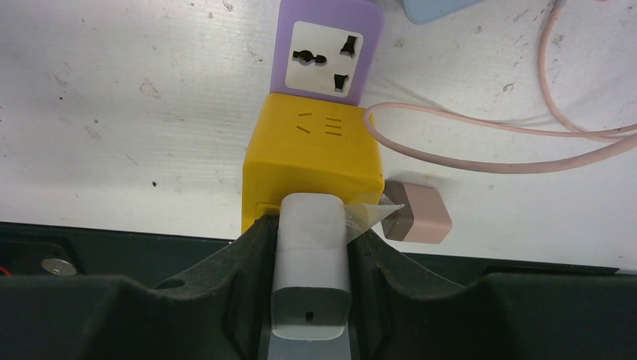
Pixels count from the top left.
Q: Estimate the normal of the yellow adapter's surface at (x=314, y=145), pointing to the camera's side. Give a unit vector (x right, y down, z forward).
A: [0.17, -0.73, -0.66]
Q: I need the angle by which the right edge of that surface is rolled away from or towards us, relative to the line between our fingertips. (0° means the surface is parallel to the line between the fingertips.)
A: away from us by 9°
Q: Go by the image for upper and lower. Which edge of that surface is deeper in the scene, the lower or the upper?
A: the upper edge
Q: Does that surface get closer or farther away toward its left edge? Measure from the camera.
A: closer
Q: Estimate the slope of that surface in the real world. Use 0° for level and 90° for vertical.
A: 90°
